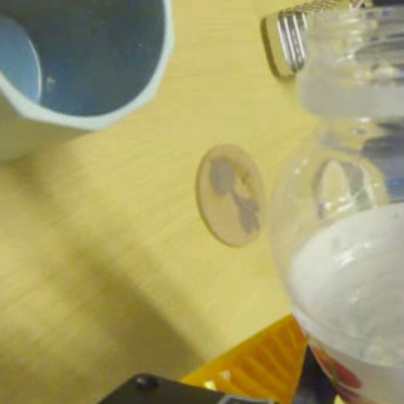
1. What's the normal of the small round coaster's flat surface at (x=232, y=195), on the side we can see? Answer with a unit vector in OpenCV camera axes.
x=0.73, y=-0.16, z=-0.66
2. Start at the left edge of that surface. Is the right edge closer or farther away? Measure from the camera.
Farther away.
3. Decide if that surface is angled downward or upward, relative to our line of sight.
Up.
